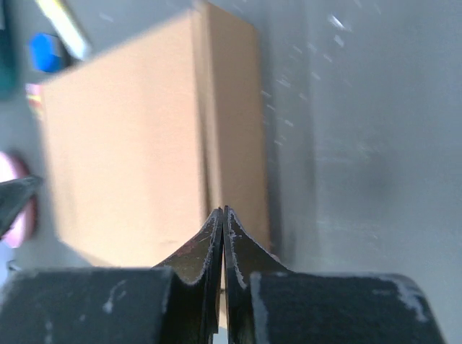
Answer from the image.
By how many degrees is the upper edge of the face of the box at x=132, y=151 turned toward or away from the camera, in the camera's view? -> 6 degrees toward
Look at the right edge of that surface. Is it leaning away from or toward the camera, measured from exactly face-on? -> toward
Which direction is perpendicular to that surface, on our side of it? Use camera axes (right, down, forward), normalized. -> [-0.61, 0.11, -0.79]
